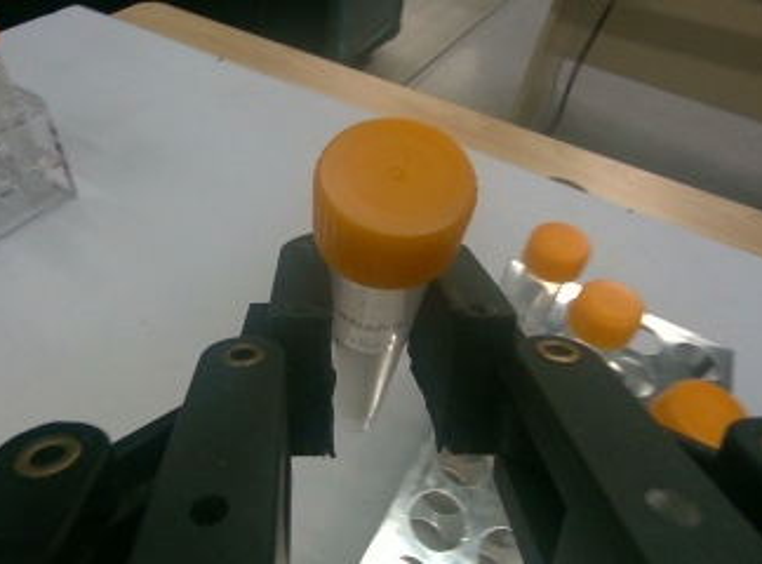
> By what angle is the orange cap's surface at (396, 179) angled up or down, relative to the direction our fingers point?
up by 44°
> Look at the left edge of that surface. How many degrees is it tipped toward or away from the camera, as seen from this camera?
toward by 9°
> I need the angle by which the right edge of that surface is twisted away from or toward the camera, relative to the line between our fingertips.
0°
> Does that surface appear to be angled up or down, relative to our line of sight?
up
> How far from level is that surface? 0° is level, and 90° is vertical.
15°
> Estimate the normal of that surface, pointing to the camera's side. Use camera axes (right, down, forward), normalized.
x=0.10, y=-0.45, z=-0.89
